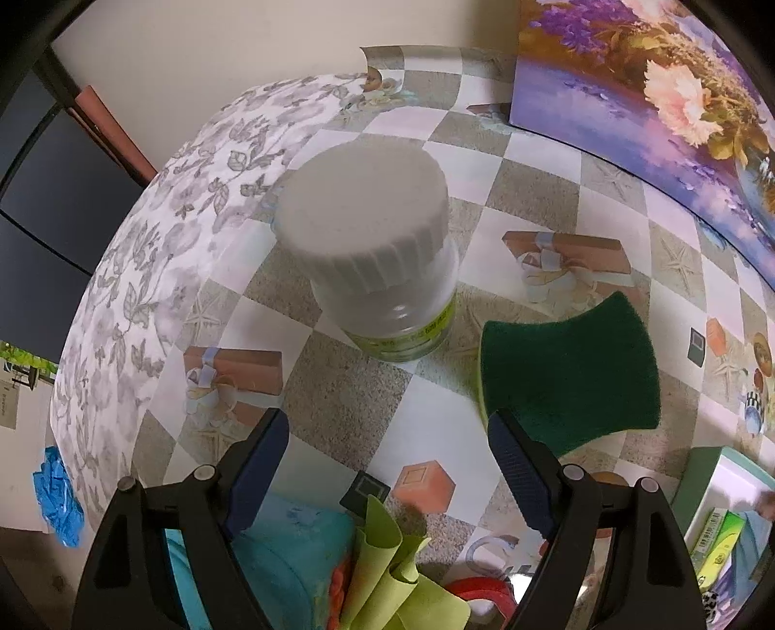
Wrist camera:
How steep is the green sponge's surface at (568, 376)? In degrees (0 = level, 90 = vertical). 2 degrees
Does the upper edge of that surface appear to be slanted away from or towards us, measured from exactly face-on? away from us
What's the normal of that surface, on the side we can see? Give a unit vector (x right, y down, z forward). (-0.17, -0.33, -0.93)
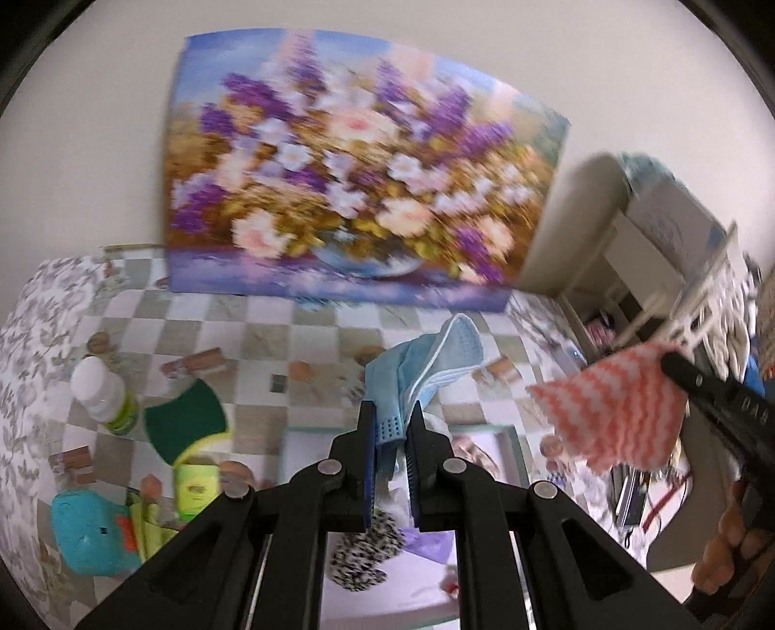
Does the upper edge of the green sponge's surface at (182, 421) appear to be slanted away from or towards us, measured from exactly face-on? away from us
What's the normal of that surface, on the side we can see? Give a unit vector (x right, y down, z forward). (0.29, -0.62, -0.73)
